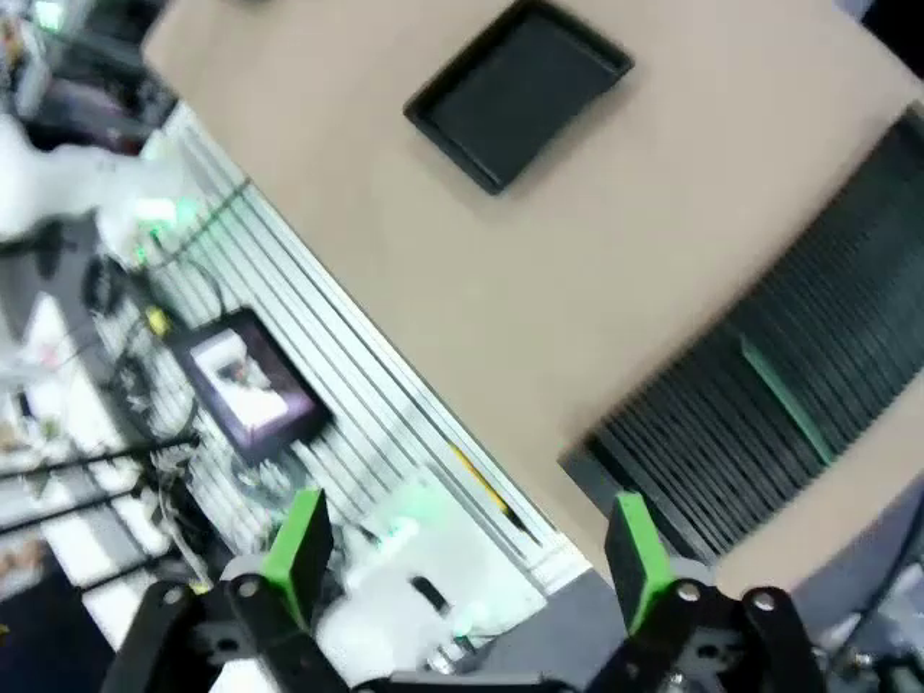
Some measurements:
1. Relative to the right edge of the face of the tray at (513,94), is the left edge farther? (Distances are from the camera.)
yep
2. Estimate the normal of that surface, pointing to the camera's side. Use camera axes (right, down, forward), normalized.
(-0.32, 0.06, -0.95)
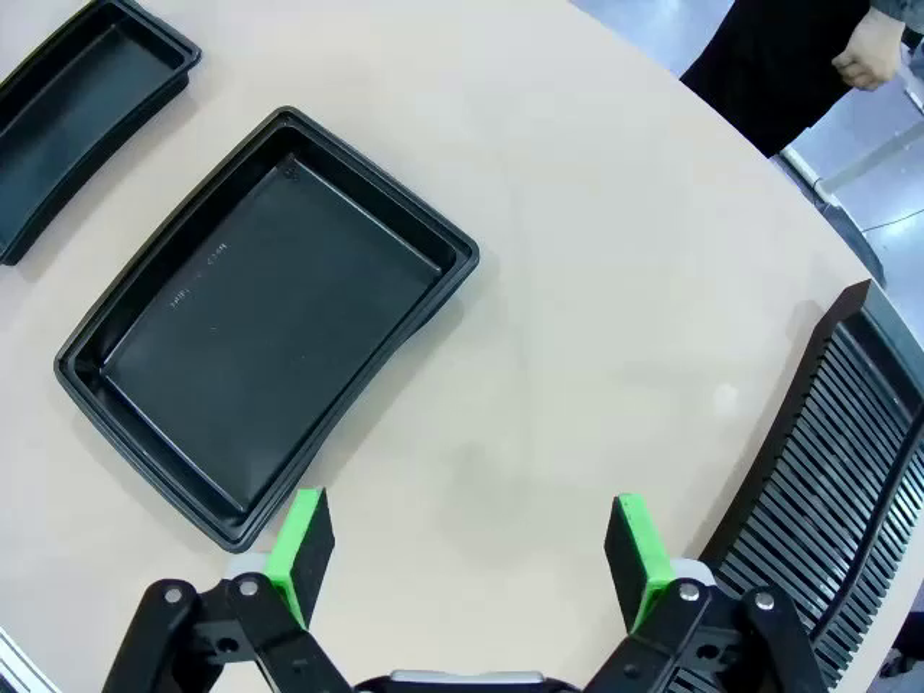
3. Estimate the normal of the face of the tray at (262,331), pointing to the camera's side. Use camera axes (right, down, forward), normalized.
(0.16, -0.18, -0.97)
